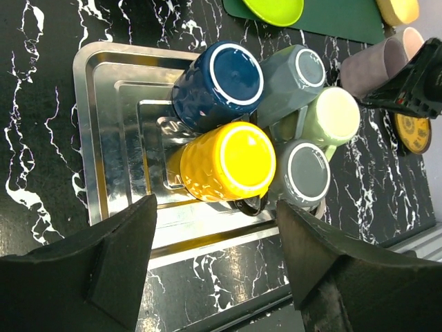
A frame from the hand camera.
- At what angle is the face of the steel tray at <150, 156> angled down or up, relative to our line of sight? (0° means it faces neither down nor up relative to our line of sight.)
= 10 deg up.
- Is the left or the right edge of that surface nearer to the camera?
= Left.
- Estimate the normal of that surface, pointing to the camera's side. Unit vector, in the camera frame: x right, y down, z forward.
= (0.49, -0.14, -0.86)
